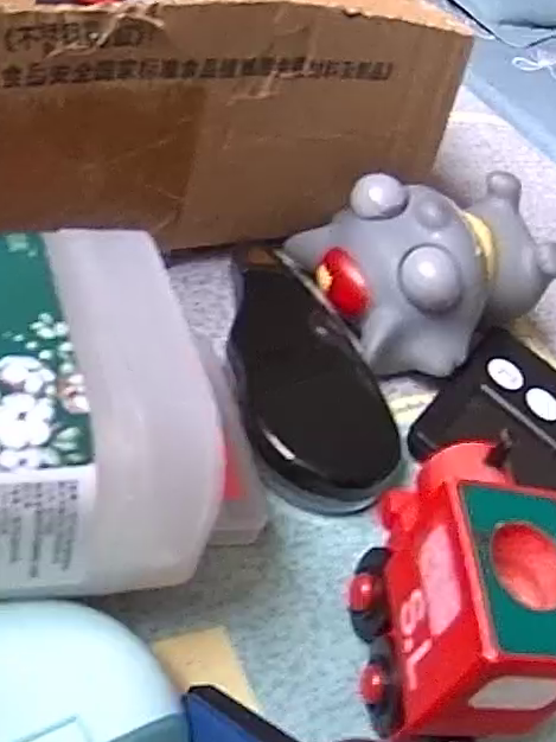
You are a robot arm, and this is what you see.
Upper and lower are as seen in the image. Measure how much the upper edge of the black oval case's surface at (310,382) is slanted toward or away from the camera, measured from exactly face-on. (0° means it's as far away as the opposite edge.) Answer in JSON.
{"direction": "away", "degrees": 48}

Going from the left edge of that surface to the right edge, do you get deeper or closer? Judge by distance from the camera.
deeper

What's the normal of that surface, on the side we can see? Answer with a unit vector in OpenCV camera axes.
(0.31, -0.71, -0.63)

